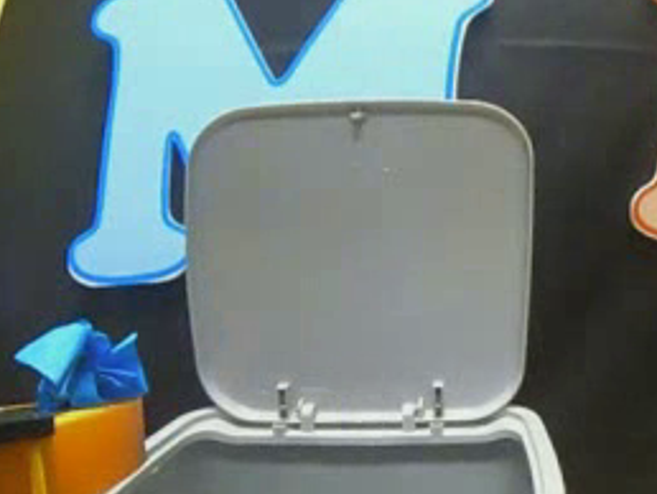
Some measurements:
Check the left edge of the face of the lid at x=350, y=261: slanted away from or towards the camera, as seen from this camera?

away from the camera

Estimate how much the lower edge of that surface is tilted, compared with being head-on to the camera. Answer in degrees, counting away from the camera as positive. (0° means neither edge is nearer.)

8

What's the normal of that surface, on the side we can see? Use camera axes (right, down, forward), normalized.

x=-0.17, y=0.12, z=-0.98

